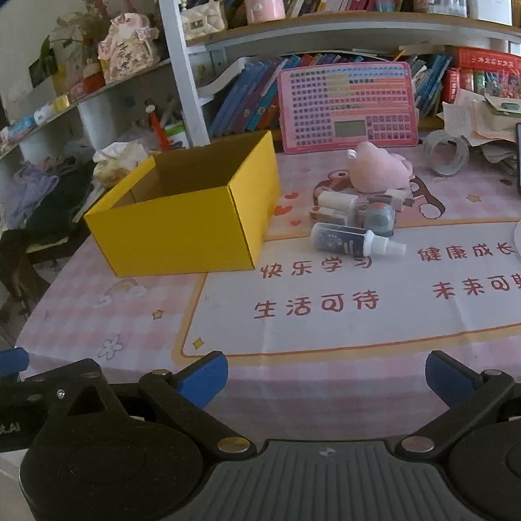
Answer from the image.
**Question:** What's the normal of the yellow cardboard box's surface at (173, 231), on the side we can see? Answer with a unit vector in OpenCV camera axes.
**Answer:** (-0.20, 0.65, -0.74)

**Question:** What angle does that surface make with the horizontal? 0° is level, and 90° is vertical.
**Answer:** 90 degrees

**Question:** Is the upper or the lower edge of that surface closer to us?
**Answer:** upper

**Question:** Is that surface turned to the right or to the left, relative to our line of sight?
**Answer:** left

